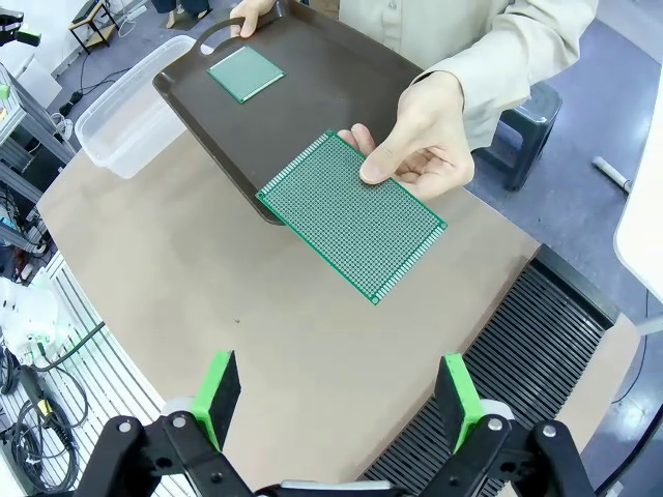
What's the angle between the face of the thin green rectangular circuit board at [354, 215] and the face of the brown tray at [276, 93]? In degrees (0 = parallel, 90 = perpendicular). 4 degrees
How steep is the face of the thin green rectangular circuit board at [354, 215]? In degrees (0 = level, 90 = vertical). 5 degrees
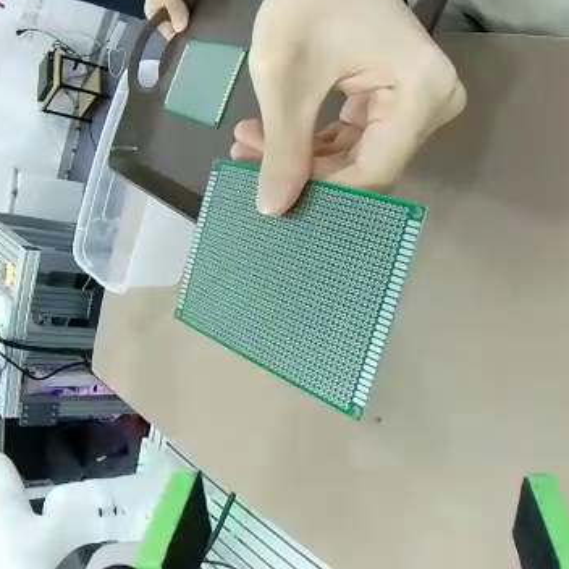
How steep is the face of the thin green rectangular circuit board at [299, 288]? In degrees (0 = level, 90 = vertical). 5 degrees
